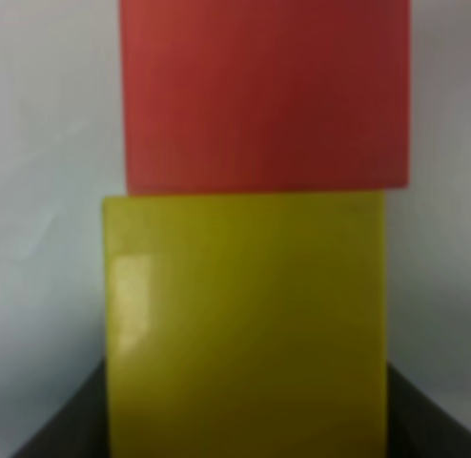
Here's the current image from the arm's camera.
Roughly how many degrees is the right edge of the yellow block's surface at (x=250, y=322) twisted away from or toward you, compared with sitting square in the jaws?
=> 3° toward
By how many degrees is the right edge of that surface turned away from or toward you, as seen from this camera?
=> 3° away
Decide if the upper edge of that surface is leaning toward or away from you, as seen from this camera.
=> toward
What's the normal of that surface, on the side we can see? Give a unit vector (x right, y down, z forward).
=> x=0.03, y=0.12, z=-0.99
